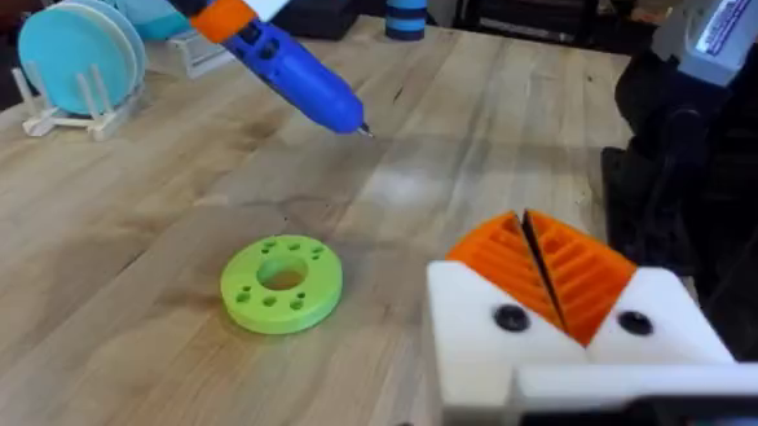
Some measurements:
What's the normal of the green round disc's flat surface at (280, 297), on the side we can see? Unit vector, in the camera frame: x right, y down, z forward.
[0.03, -0.77, -0.64]
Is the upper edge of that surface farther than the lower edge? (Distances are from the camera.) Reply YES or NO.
YES
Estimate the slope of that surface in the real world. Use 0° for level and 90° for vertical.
1°
